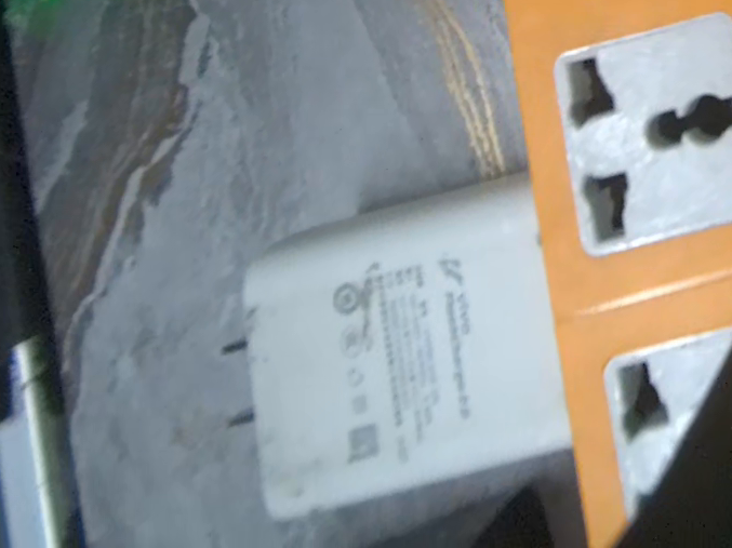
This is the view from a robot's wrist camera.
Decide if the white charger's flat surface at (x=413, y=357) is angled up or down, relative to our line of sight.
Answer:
Down
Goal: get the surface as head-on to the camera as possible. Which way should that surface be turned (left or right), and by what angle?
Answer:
Turn it 36° right
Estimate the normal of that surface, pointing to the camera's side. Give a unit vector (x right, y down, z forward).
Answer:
(-0.59, 0.29, -0.75)
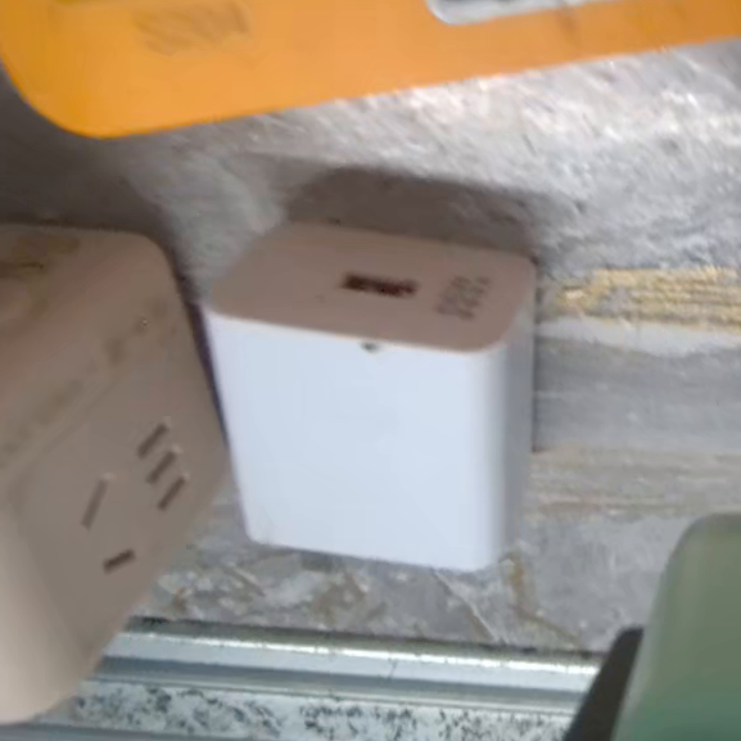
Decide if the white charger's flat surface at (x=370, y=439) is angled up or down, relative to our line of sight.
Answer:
Down
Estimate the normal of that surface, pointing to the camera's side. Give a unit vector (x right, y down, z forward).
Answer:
(-0.39, 0.59, -0.71)
